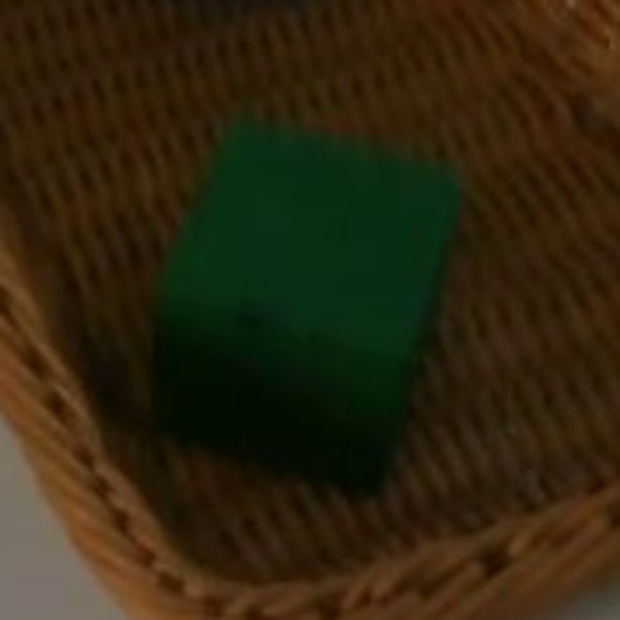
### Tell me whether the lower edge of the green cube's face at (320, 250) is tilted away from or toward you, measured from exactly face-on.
Toward

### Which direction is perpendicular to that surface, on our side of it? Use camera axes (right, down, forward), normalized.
(0.08, -0.59, -0.80)

